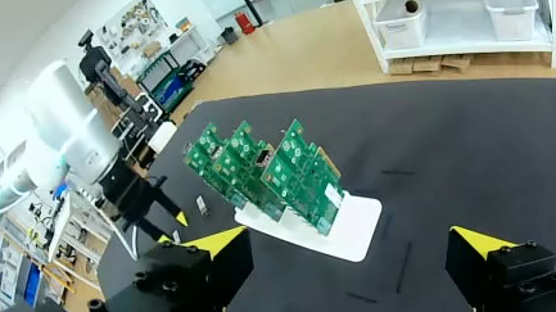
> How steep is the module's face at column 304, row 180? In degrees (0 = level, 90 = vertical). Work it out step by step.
Normal (right, down, forward): (0.66, 0.07, -0.75)
Up: (-0.55, -0.60, -0.58)
Result: 88°
